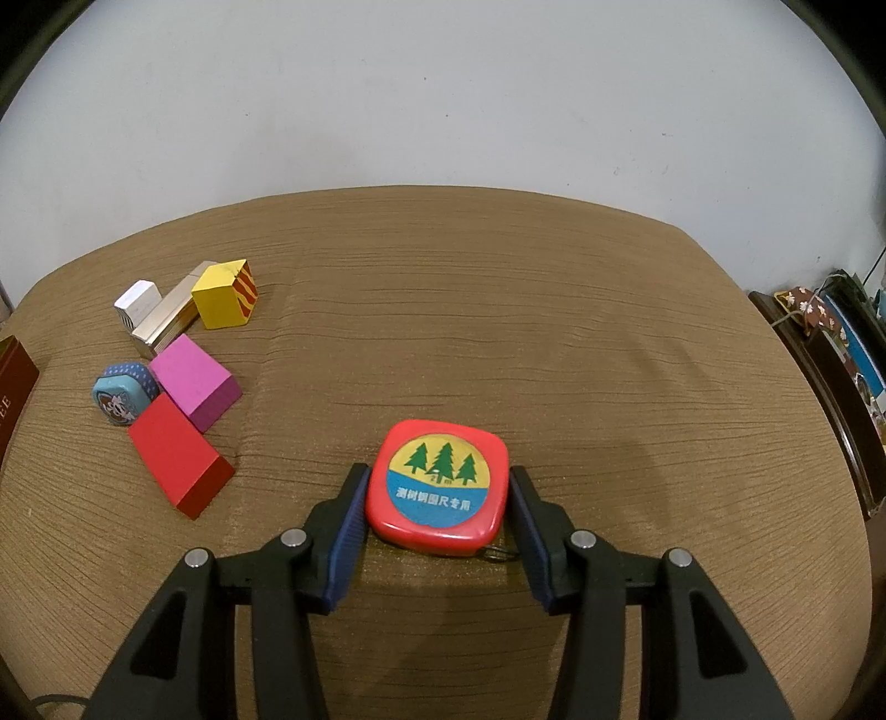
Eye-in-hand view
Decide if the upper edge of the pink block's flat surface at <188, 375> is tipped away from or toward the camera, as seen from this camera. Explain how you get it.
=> Normal (right, down, forward): [0.05, -0.67, -0.74]
Result: Away.
